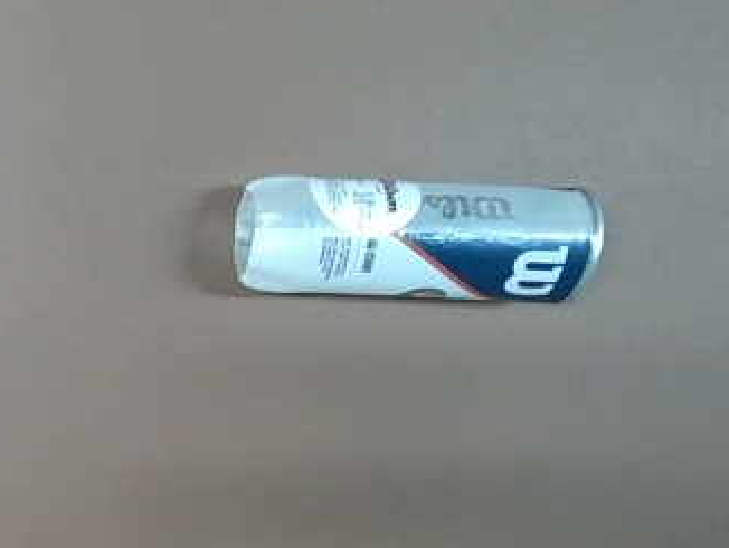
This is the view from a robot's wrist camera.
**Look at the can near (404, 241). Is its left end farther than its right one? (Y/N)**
N

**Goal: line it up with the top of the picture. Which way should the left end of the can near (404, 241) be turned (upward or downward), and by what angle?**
turn it down by 3°

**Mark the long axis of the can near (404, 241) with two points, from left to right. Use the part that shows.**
(235, 232) and (600, 252)

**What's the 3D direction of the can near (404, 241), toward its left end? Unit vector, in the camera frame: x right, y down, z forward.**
[-0.95, -0.08, -0.29]

